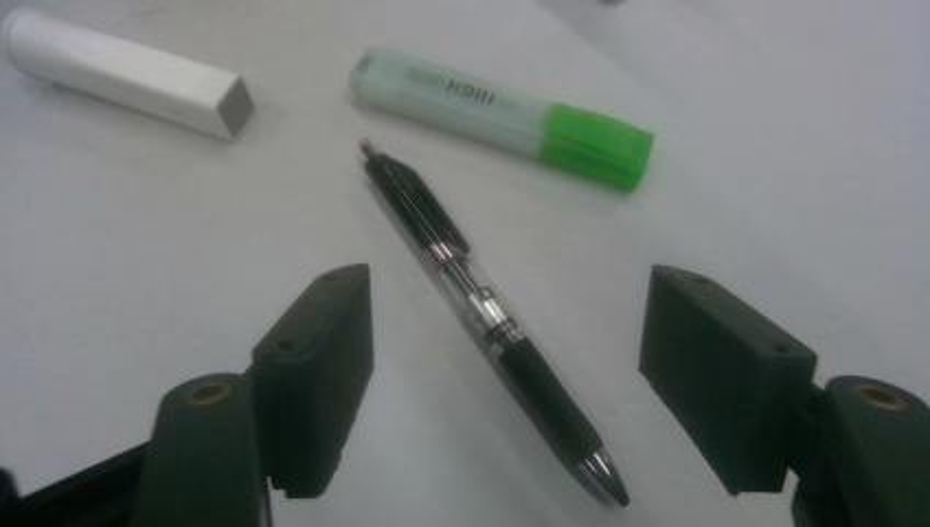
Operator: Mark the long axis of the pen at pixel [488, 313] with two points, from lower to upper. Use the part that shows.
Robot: [619, 508] and [369, 136]
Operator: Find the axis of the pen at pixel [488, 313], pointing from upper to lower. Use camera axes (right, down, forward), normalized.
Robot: x=0.53, y=0.78, z=-0.33
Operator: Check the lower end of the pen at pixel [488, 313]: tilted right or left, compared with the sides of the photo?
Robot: Right
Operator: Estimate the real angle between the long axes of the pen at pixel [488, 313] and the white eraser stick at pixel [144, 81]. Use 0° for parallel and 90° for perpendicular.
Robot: 40 degrees
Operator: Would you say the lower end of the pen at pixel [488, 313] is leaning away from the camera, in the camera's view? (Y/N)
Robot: N
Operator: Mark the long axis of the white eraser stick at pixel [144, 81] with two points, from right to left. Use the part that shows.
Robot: [250, 115] and [2, 34]
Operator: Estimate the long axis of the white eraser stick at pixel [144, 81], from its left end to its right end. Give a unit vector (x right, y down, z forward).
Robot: x=0.95, y=0.31, z=-0.05
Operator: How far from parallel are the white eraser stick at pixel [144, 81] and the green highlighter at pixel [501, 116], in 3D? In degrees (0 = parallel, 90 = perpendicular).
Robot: 5 degrees
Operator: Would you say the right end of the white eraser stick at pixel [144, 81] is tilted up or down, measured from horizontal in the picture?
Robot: Down
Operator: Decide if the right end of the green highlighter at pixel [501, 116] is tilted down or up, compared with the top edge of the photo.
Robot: Down
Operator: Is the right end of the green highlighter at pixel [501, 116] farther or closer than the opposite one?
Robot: Closer
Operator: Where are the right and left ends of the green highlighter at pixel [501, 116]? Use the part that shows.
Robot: [647, 163] and [352, 69]
